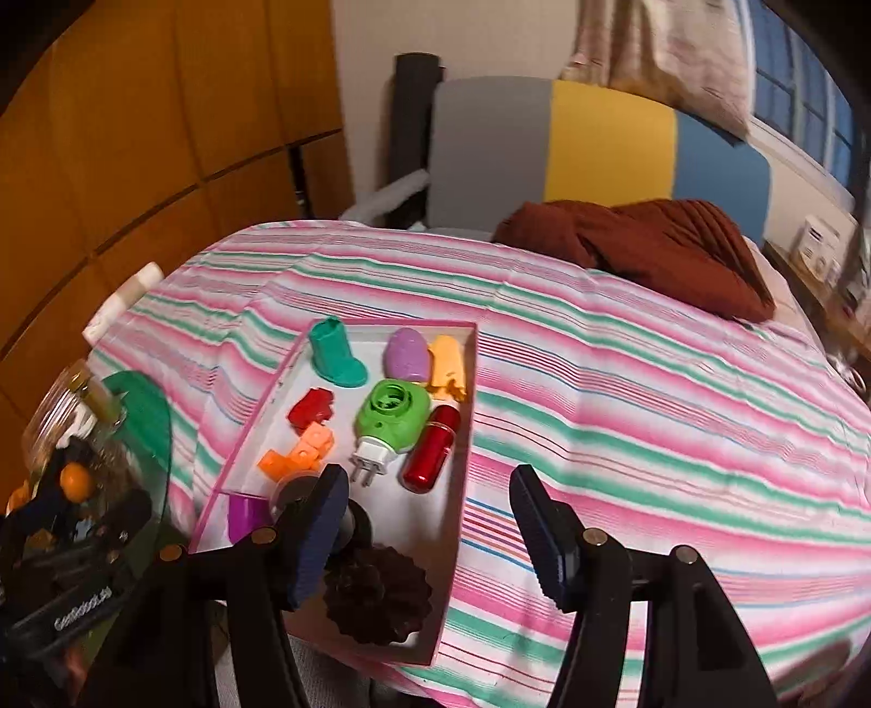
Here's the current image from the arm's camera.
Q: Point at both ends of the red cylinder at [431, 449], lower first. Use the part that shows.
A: [412, 492] and [451, 406]
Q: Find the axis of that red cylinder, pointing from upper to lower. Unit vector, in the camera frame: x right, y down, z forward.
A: x=-0.37, y=0.69, z=-0.61
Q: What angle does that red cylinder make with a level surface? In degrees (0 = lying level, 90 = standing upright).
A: 4°
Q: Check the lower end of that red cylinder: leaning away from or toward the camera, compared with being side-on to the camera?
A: toward
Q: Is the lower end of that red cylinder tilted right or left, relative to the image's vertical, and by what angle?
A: left by 25°
